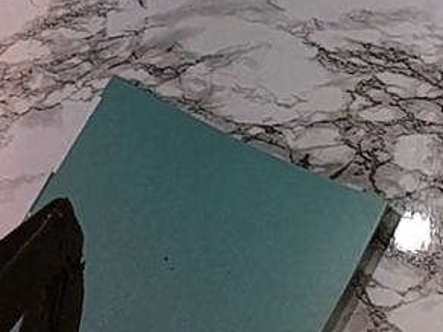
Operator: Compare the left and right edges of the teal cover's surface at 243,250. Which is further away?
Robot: The left edge
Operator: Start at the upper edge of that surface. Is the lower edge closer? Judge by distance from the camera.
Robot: Yes
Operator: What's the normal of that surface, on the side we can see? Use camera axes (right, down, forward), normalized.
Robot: (-0.59, -0.32, -0.74)
